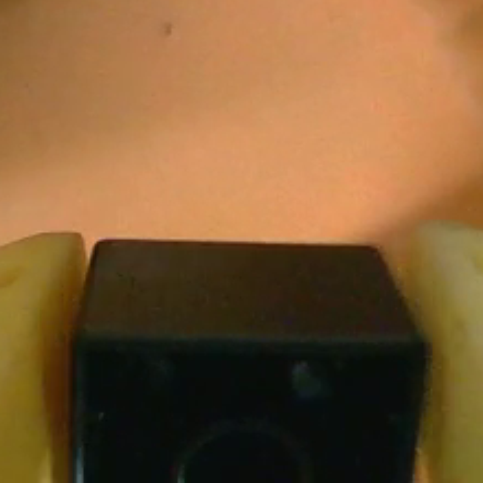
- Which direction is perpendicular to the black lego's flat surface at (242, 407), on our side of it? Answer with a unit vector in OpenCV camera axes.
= [0.04, 0.48, -0.87]
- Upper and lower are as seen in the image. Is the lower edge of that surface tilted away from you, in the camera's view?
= yes
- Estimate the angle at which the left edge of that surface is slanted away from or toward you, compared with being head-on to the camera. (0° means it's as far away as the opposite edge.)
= 3° toward
